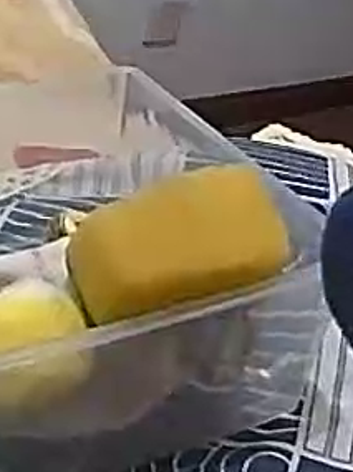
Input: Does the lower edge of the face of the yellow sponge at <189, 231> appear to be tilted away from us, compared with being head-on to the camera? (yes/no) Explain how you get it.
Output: Normal (right, down, forward): [0.37, -0.48, -0.80]
Result: No
